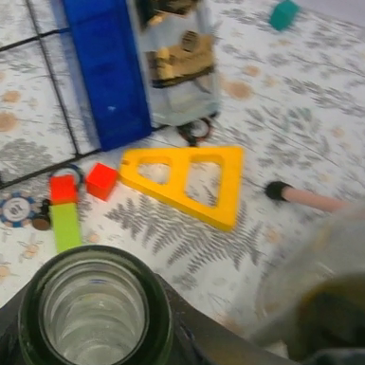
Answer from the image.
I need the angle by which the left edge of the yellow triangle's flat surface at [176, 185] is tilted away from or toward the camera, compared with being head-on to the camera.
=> Toward by 10 deg.
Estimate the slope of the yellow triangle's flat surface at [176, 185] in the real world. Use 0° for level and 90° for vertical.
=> 1 deg.
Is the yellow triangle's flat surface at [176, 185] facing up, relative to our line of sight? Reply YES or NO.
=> YES
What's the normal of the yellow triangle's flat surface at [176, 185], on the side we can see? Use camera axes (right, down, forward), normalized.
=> x=0.16, y=-0.52, z=-0.84
